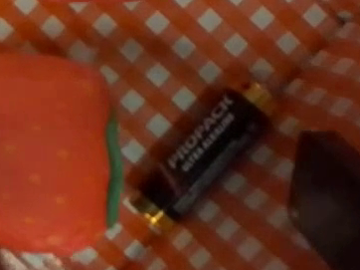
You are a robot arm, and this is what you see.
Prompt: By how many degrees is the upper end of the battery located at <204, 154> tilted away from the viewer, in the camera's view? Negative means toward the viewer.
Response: 8

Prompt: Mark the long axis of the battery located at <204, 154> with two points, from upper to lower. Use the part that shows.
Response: <265, 87> and <145, 219>

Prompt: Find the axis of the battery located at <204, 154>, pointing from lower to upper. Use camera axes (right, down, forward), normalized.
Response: [0.65, -0.75, 0.13]

